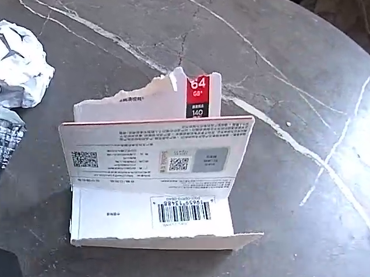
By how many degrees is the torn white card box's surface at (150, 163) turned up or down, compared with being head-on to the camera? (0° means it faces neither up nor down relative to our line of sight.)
48° down
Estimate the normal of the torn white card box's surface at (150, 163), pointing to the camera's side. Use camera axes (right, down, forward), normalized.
[0.13, 0.69, -0.71]
